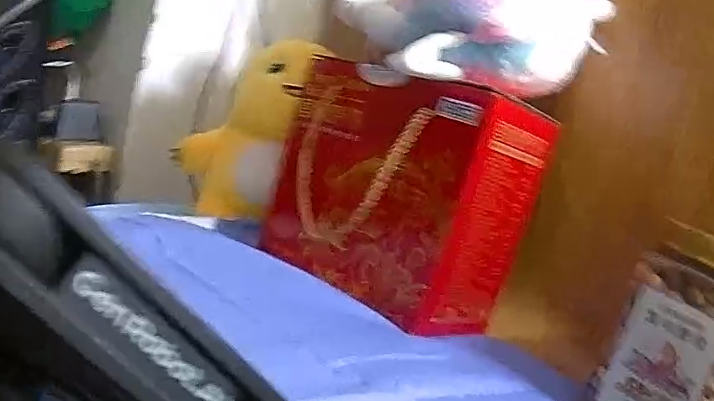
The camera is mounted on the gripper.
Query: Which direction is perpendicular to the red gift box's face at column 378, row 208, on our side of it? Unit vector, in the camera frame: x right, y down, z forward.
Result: (-0.67, -0.11, -0.73)
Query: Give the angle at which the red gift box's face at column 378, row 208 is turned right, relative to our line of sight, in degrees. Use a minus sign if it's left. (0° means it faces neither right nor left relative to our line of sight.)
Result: -40
